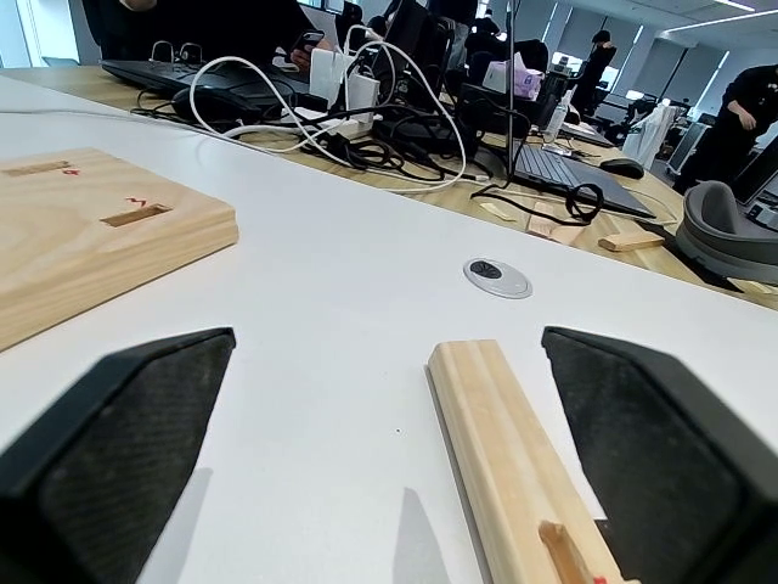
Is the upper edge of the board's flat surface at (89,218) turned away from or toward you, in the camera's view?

away

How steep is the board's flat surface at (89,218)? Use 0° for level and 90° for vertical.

0 degrees

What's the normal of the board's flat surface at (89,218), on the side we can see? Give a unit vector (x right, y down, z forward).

(0.22, -0.81, -0.55)

